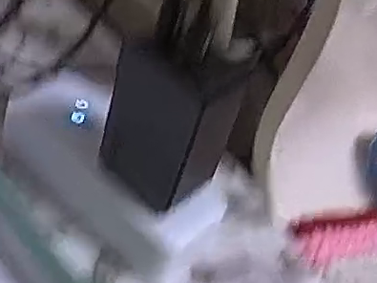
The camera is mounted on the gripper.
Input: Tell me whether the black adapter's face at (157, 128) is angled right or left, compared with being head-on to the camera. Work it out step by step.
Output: Normal (right, down, forward): [-0.54, 0.38, -0.75]
Result: Left
